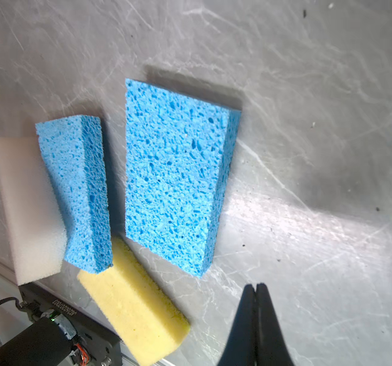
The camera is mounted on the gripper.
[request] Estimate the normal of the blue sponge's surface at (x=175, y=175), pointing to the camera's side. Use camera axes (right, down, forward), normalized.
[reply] x=-0.57, y=0.29, z=-0.77
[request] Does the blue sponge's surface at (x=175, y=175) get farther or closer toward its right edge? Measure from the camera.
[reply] closer
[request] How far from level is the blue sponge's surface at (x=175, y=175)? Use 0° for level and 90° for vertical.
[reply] 1°
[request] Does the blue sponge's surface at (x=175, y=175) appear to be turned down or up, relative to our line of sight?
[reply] down
